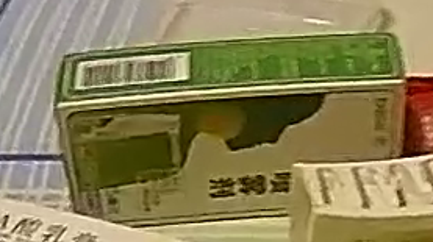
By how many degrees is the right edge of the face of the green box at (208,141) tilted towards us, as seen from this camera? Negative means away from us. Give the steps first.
Normal (right, down, forward): x=0.02, y=0.57, z=-0.82
Result: -1

